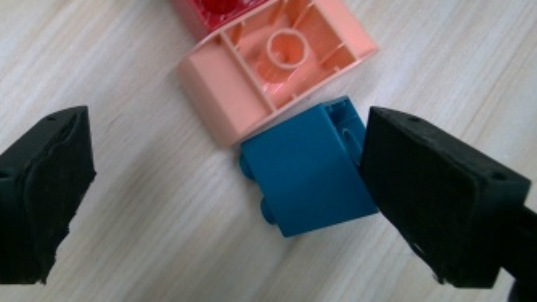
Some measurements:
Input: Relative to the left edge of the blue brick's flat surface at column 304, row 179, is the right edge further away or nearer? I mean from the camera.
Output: Nearer.
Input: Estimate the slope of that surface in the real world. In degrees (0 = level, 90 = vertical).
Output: 37°.
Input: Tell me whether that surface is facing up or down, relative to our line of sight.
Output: Down.
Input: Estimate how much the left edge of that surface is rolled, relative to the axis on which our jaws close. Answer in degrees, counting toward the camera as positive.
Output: -32
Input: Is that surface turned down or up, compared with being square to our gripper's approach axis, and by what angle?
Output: Up by 13°.
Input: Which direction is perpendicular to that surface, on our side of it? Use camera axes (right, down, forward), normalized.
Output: (-0.34, 0.18, -0.92)
